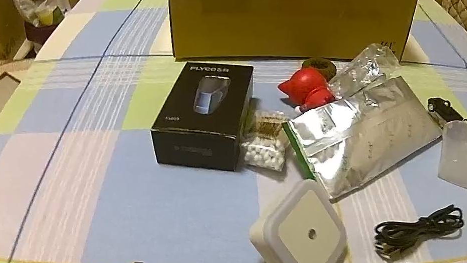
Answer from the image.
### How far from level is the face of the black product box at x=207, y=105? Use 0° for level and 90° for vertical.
2 deg

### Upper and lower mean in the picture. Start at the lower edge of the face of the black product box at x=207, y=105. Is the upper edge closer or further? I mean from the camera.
further

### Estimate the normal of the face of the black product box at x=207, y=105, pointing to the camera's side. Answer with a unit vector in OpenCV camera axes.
[0.00, -0.77, -0.63]

